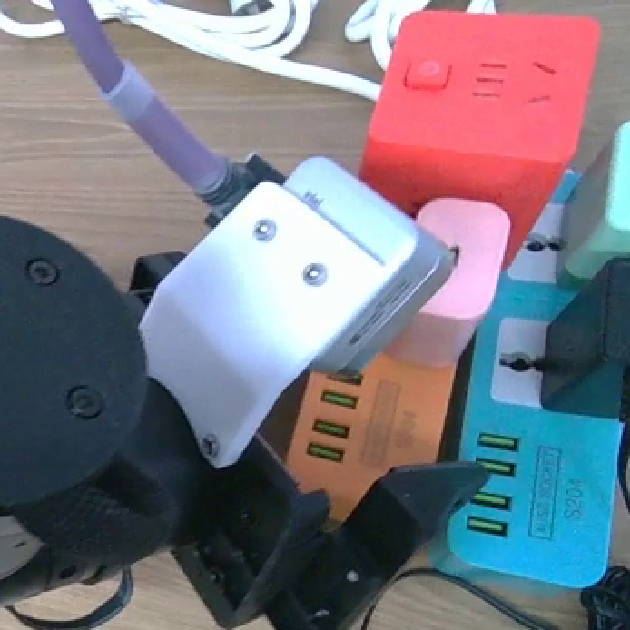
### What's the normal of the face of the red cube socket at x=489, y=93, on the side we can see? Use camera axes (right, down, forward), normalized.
x=0.06, y=-0.33, z=-0.94

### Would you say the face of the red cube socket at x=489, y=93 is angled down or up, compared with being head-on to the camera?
up

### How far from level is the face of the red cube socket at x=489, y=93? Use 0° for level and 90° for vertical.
6 degrees

